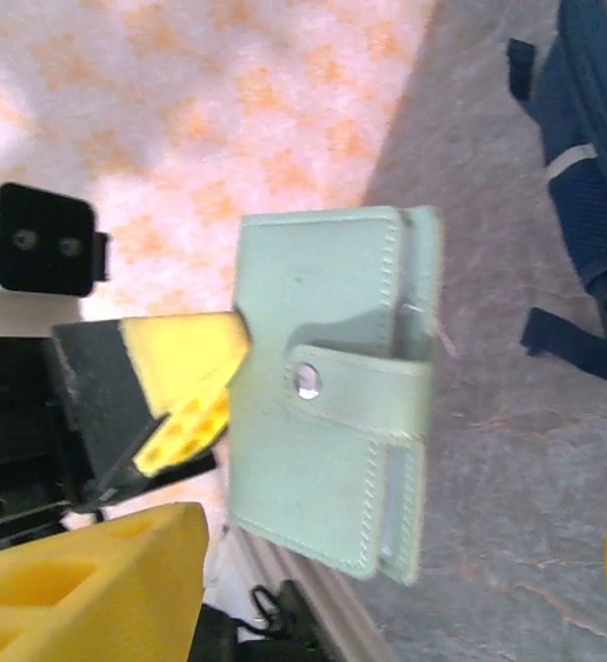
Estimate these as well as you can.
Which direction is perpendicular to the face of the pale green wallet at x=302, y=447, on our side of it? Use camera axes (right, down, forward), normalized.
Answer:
x=-0.73, y=-0.03, z=-0.68
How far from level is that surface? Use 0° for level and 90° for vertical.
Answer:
25 deg
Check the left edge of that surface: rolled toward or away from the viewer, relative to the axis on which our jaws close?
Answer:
away from the viewer
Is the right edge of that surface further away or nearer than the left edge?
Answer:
nearer
